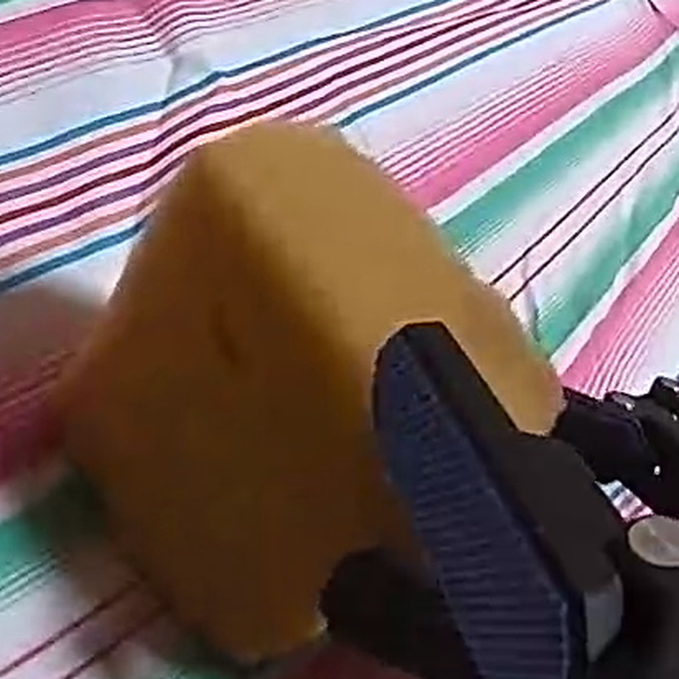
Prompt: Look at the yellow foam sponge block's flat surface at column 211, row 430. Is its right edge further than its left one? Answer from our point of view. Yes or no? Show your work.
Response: Normal (right, down, forward): [-0.53, 0.32, -0.78]
Result: no

